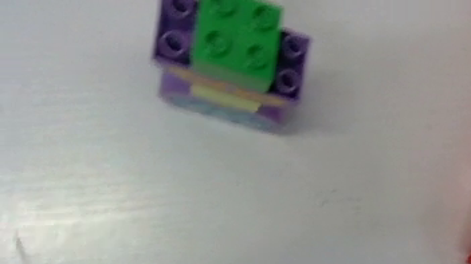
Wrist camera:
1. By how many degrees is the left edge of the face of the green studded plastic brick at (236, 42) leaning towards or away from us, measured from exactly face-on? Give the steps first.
Normal (right, down, forward): x=0.07, y=-0.11, z=-0.99
Result: towards us by 5 degrees
